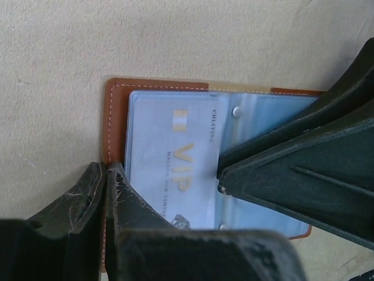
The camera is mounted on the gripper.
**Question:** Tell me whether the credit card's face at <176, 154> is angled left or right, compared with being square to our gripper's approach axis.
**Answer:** Right

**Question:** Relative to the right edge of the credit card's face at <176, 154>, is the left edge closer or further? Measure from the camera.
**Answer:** Closer

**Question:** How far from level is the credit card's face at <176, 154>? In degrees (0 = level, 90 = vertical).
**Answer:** 1 deg

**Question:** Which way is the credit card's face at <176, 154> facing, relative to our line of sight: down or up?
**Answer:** Down

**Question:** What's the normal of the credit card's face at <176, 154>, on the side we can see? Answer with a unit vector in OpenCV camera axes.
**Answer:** x=0.51, y=0.21, z=-0.83

